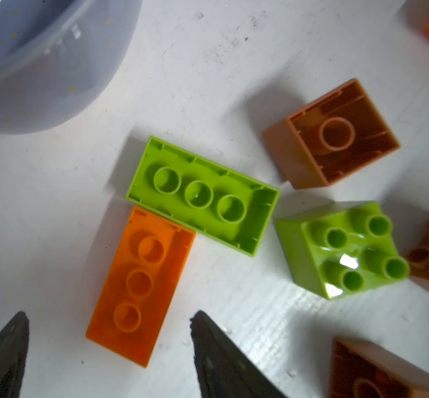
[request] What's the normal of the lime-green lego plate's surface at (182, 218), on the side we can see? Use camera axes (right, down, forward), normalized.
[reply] x=0.36, y=-0.07, z=-0.93
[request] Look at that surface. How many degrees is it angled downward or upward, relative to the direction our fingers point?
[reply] up by 32°
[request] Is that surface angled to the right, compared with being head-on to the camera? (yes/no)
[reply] yes
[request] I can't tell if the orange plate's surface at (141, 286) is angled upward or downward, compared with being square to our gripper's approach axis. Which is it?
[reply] up
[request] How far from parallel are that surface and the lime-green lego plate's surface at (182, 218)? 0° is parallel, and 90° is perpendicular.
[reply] 2°
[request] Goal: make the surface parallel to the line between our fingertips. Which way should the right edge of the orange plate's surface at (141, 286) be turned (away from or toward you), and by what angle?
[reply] turn it away from me by 6°
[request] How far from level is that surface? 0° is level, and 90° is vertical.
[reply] 1°
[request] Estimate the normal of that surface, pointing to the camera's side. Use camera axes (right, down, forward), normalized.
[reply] x=0.34, y=-0.06, z=-0.94
